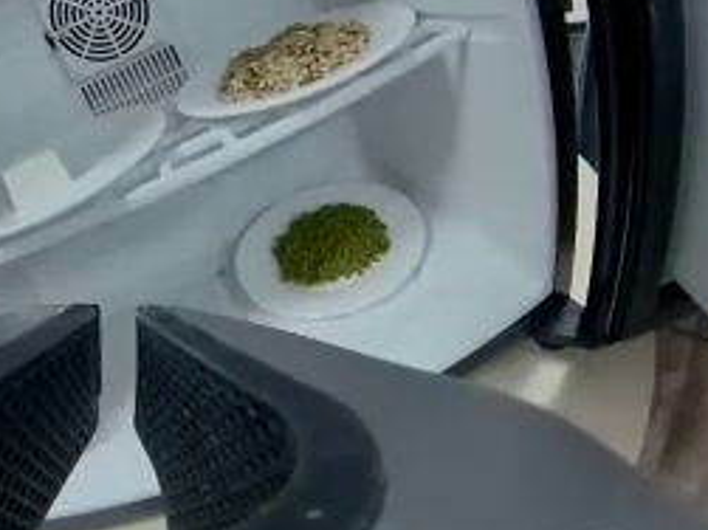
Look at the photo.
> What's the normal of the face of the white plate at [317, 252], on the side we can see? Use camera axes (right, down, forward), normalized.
(-0.14, -0.63, -0.77)
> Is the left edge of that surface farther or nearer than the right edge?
Farther
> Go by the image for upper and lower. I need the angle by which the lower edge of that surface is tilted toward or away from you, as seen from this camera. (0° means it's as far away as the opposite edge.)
41° toward
